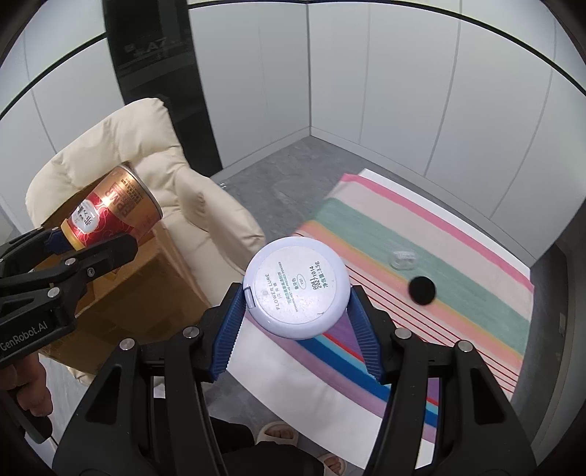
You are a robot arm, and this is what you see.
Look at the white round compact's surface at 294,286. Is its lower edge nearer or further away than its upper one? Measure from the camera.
nearer

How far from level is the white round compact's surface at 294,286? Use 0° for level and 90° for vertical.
11 degrees

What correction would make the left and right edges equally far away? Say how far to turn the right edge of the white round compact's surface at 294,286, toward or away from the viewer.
turn it 2 degrees away from the viewer

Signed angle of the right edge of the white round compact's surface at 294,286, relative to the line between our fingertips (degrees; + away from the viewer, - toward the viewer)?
-2

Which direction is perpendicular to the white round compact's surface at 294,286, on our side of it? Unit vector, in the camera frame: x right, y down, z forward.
(-0.03, -0.45, -0.89)

